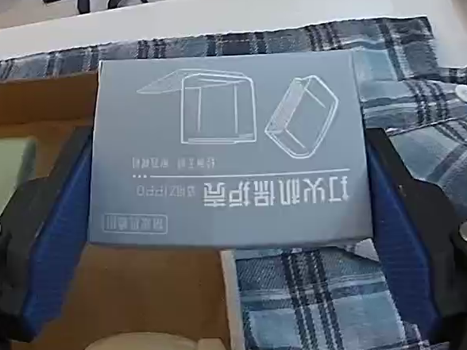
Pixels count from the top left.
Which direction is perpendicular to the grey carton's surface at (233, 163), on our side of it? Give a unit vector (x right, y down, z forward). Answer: (-0.02, -0.19, -0.98)
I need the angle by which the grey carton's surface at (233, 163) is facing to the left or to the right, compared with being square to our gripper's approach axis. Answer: left by 3 degrees
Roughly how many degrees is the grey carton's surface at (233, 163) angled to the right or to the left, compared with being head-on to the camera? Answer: left by 1 degree
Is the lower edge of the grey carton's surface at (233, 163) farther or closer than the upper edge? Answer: closer
